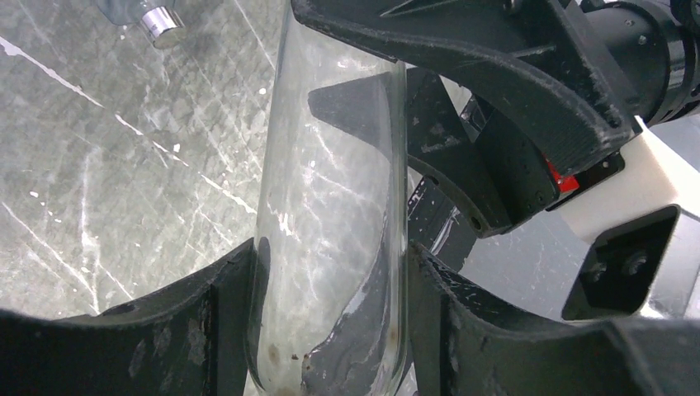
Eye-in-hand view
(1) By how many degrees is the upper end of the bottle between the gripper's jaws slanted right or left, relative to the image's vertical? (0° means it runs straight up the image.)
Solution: 1 degree right
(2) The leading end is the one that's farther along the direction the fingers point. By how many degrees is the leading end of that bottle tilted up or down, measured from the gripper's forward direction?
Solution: 27 degrees up
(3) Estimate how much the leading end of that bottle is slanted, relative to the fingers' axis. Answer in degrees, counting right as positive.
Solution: 0
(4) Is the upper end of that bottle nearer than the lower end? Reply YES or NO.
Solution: NO
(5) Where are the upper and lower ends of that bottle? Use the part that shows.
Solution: <340, 6> and <330, 395>
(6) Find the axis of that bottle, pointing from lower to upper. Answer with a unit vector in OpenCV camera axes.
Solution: [0.02, -0.97, 0.22]
